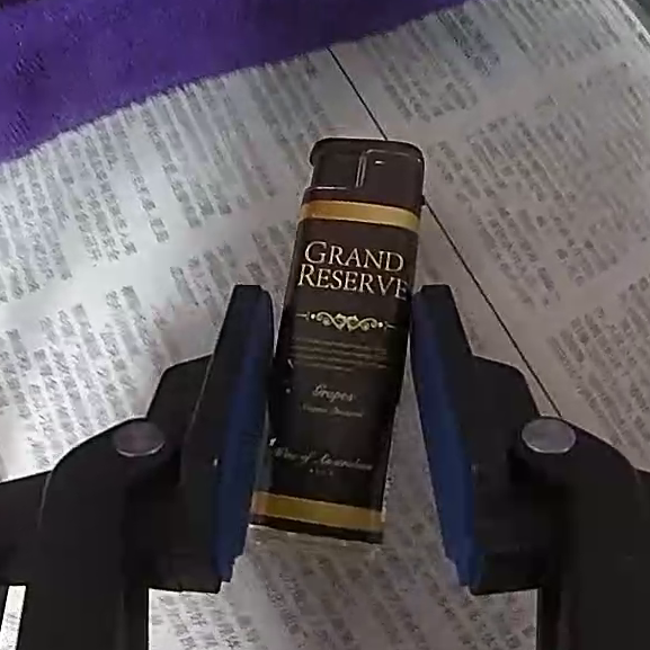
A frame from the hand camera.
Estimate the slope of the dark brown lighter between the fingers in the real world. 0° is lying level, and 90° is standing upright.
2°.

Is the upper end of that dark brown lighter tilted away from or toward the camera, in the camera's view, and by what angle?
Away by 18°.

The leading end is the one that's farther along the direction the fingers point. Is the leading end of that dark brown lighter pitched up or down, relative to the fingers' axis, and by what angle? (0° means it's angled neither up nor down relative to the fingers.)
Up by 40°.

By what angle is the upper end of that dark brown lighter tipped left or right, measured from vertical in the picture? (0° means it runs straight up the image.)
Right by 8°.

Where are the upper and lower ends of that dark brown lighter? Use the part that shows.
[369, 138] and [312, 537]

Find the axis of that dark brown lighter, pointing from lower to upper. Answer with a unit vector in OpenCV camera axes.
x=0.14, y=-0.94, z=0.31

